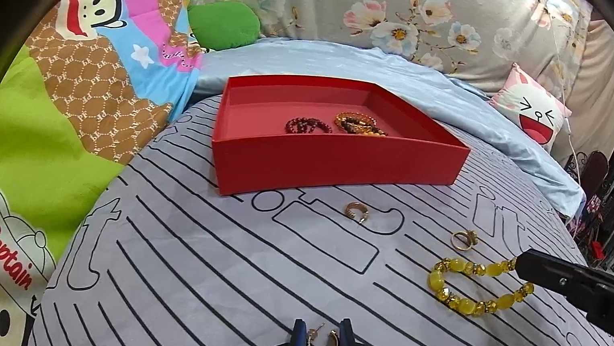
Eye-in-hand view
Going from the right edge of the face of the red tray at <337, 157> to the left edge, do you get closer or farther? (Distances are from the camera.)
Closer.
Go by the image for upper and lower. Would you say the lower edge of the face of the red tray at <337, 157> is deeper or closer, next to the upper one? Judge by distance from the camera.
Deeper.
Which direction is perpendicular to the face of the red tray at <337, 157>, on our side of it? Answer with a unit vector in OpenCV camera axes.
[0.23, 0.58, -0.78]
